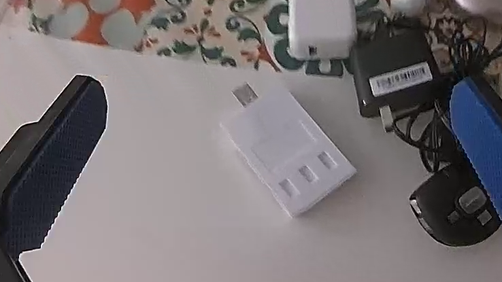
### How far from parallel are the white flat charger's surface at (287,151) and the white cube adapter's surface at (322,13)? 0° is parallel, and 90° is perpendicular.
4°

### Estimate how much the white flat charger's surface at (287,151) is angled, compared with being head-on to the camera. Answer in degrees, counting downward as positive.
-13

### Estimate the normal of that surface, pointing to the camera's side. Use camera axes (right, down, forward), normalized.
[-0.11, -0.25, -0.96]

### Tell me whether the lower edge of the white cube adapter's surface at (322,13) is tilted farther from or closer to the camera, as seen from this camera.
Closer

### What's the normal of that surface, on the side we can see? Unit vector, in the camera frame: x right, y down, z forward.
[-0.17, -0.27, -0.95]

